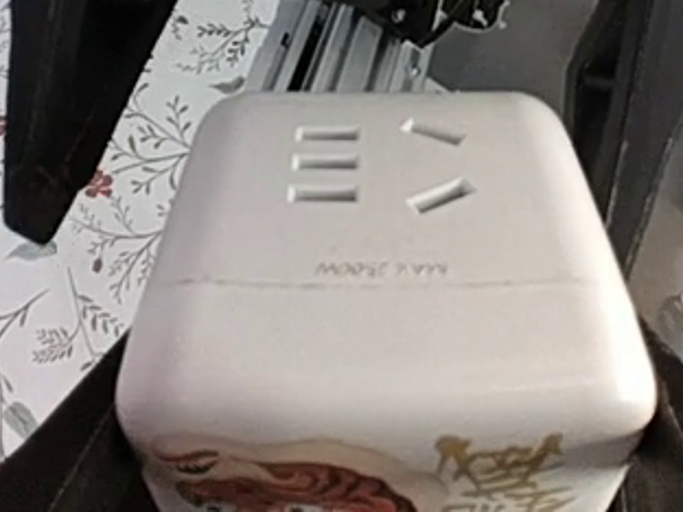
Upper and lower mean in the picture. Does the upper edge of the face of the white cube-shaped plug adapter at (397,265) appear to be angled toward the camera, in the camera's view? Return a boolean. False
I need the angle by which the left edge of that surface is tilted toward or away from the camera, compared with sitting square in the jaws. Toward by 1 degree
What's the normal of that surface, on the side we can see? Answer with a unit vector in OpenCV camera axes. [-0.01, -0.71, -0.70]
